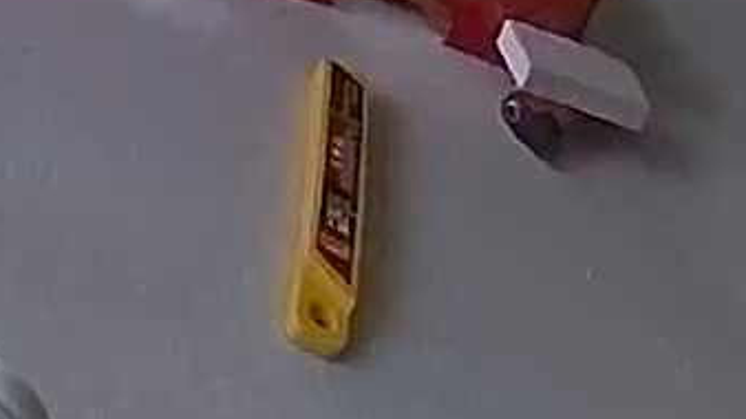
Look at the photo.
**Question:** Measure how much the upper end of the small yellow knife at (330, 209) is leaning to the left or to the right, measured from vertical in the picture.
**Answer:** Right by 4 deg

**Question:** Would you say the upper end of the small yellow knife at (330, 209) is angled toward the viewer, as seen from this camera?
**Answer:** No

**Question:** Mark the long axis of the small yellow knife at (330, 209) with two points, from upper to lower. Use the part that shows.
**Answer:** (337, 62) and (315, 357)

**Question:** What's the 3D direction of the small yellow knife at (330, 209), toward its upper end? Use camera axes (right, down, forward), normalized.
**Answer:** x=0.07, y=-0.65, z=0.76

